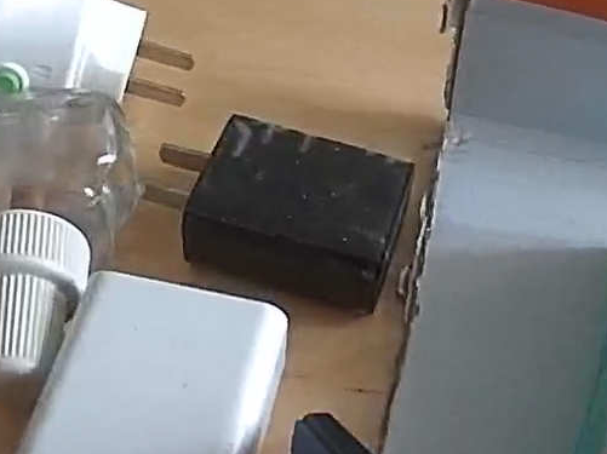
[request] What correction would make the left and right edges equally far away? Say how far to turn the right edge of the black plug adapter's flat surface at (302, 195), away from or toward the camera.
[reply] Turn it 3° toward the camera.
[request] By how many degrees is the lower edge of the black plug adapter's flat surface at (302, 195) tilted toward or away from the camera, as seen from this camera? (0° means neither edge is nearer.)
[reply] 38° toward.
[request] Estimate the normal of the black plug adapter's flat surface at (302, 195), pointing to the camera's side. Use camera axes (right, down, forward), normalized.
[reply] x=0.05, y=-0.59, z=-0.81
